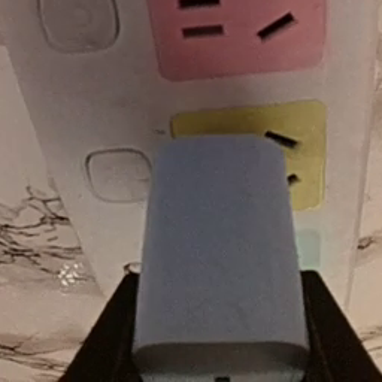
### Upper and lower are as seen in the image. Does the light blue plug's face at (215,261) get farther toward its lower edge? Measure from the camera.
no

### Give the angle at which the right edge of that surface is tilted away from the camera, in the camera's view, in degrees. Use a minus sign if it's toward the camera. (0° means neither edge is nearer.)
-1

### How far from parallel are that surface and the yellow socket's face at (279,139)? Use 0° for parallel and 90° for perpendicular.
85 deg

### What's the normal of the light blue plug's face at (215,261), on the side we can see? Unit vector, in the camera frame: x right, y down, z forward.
[-0.04, -0.65, -0.76]

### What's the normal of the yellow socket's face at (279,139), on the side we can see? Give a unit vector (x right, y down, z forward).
[-0.01, 0.70, -0.71]

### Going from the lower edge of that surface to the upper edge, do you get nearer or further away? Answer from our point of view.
nearer

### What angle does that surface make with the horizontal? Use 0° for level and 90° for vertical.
1 deg

